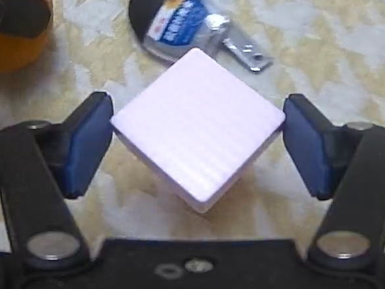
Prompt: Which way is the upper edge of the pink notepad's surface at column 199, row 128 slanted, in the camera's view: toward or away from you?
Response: away

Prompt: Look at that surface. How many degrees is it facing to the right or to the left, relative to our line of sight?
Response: 0°

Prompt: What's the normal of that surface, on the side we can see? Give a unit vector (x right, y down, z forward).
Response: x=0.00, y=-0.38, z=-0.92

